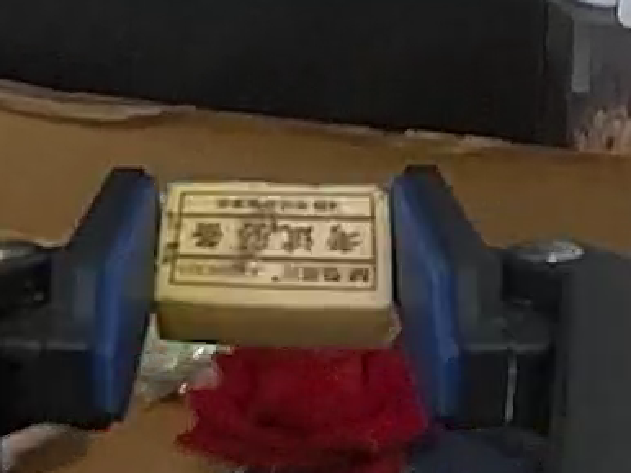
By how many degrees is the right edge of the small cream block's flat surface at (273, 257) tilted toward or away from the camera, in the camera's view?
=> 4 degrees toward
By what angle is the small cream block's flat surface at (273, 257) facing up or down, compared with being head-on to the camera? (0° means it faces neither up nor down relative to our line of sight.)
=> 38 degrees up
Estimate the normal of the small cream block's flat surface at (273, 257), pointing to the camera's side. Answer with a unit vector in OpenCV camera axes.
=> (-0.03, -0.63, -0.78)
